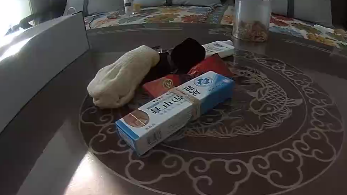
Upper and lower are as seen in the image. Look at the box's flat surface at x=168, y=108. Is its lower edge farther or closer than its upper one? Closer
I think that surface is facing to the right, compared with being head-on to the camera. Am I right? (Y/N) N
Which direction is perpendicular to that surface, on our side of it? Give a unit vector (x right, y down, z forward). [-0.10, -0.83, -0.55]
